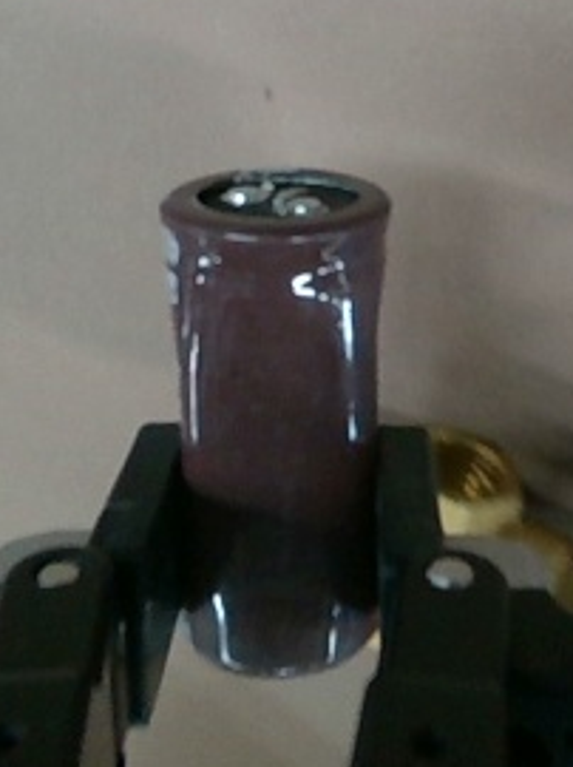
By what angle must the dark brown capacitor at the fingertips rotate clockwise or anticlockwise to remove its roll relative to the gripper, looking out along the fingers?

Turn it anticlockwise by 2 degrees.

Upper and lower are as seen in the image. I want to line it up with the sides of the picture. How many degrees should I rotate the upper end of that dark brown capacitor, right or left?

0 degrees.

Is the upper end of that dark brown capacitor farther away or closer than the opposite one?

Closer.

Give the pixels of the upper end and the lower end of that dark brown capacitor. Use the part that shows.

(280, 171) and (279, 675)

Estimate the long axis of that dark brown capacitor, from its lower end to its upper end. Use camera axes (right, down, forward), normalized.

(0.00, -0.91, -0.42)

